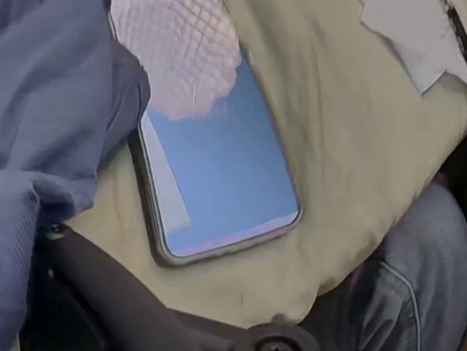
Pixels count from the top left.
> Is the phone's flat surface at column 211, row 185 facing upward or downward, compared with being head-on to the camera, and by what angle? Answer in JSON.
{"direction": "up", "degrees": 15}
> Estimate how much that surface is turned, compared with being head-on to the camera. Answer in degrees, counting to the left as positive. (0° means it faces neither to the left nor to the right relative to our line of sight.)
-18
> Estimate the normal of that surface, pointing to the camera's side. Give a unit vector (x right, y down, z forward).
[0.35, -0.27, -0.90]
